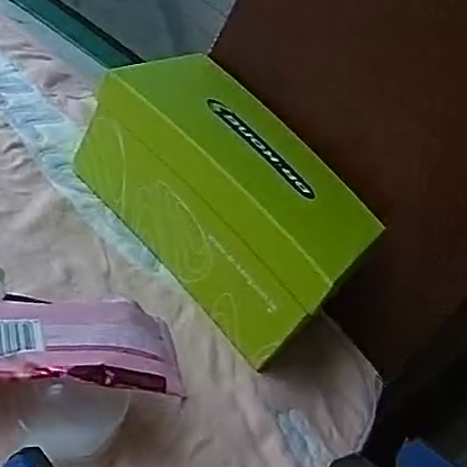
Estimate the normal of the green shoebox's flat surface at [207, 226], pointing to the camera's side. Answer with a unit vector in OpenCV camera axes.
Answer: x=-0.46, y=0.25, z=-0.85
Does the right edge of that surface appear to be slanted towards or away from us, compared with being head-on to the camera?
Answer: Towards.
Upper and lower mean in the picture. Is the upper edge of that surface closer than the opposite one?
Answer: Yep.
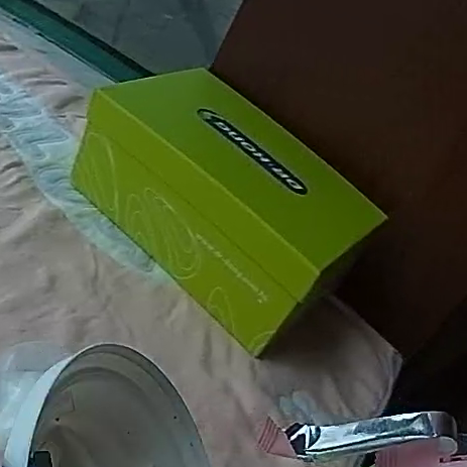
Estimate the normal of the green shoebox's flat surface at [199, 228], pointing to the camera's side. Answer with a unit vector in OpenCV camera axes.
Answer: x=-0.53, y=0.28, z=-0.80
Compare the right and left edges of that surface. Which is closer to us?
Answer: Right.
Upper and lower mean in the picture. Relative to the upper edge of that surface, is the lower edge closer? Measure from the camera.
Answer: Nope.
